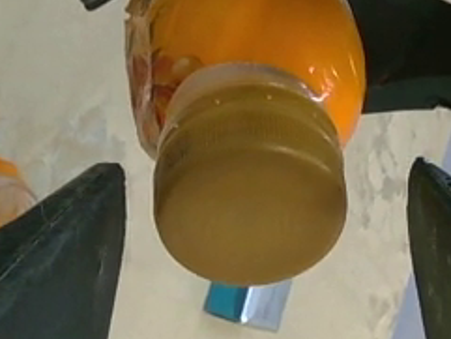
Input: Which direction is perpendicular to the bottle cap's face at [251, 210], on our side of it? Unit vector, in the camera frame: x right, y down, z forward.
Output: (0.04, 0.59, -0.81)
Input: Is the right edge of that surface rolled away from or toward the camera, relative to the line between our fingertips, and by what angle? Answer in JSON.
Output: {"direction": "away", "degrees": 5}
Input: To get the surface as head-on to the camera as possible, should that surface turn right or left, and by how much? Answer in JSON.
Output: {"turn": "left", "degrees": 5}
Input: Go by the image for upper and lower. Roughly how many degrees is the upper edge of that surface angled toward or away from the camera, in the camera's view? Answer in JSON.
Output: {"direction": "toward", "degrees": 39}
